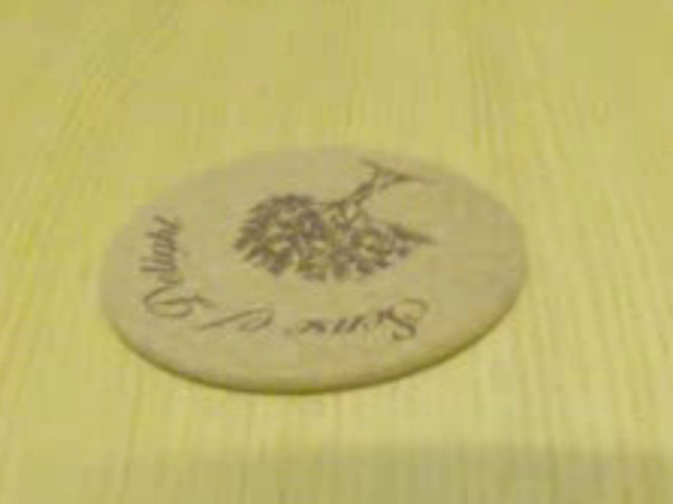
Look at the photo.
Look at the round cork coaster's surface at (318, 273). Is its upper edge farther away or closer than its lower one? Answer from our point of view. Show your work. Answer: Normal (right, down, forward): x=-0.05, y=-0.77, z=-0.63
Result: Farther away.
